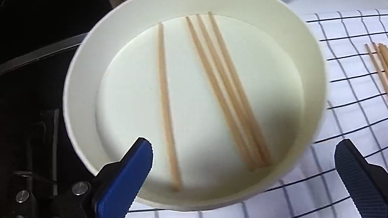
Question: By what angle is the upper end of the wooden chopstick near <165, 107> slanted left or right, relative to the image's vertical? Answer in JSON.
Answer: {"direction": "left", "degrees": 6}

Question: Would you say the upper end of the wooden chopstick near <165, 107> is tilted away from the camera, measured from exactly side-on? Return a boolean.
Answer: true

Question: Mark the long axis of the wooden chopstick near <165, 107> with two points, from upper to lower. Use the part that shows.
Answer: <160, 22> and <178, 190>

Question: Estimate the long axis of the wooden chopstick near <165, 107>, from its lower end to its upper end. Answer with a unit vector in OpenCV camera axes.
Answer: (-0.15, -0.88, 0.44)

